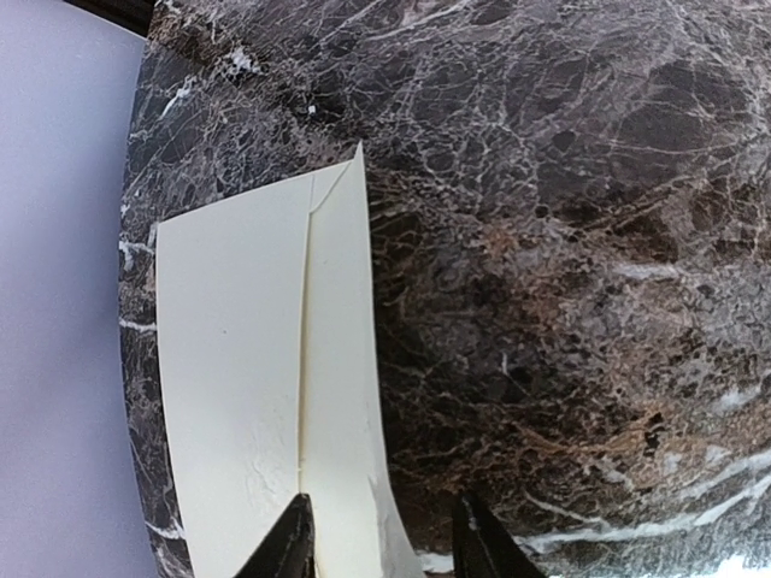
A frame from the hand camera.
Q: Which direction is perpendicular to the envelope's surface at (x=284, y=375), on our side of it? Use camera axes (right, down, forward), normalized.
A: [-0.43, -0.06, -0.90]
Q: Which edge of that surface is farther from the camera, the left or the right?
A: The left edge.
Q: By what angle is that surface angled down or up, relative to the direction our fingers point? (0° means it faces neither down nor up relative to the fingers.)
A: Up by 28 degrees.
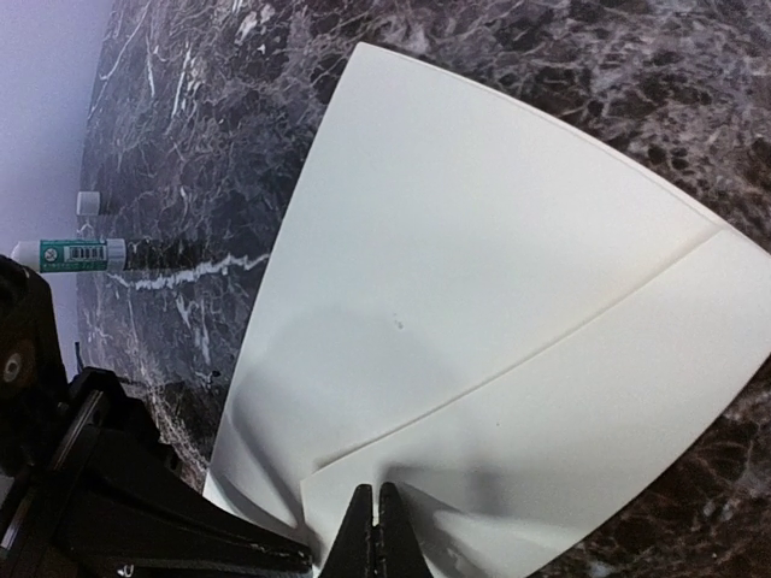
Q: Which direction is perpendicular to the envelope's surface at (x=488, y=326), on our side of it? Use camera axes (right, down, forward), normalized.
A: [-0.65, 0.03, -0.76]
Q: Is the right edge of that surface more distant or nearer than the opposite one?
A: Nearer.
